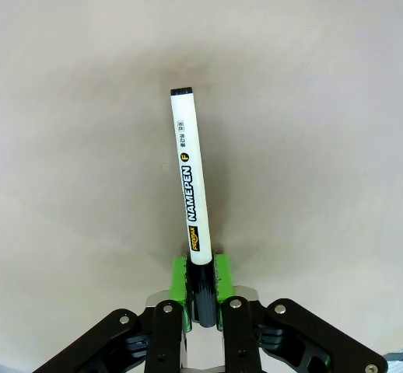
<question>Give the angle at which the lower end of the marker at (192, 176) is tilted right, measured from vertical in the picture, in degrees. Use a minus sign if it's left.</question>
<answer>7</answer>
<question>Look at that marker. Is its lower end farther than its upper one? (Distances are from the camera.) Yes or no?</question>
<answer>Yes</answer>
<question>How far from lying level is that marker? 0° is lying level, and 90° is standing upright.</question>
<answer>7 deg</answer>
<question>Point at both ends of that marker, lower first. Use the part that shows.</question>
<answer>(203, 264) and (180, 88)</answer>
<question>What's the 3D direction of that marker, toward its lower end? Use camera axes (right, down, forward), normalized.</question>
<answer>(0.12, 0.96, 0.24)</answer>
